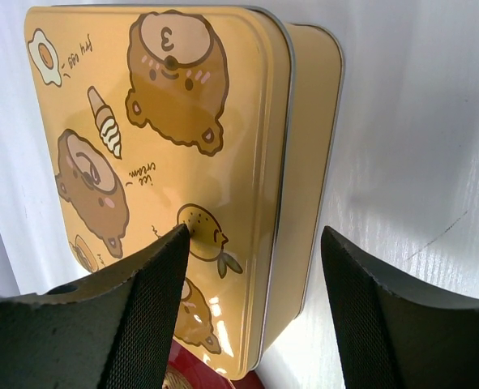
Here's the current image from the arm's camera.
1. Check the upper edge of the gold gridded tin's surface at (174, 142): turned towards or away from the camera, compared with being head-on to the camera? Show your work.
Normal (right, down, forward): x=-0.63, y=0.29, z=-0.72
Result: towards
